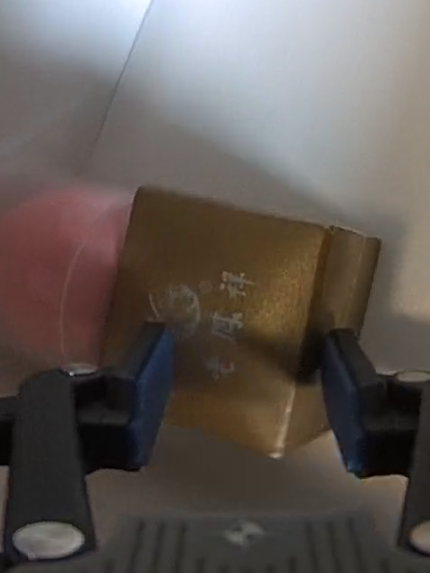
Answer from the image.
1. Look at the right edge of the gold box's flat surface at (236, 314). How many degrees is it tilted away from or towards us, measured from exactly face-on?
25 deg towards us
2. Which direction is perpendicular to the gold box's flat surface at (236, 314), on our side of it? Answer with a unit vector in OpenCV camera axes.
x=-0.45, y=-0.03, z=-0.89
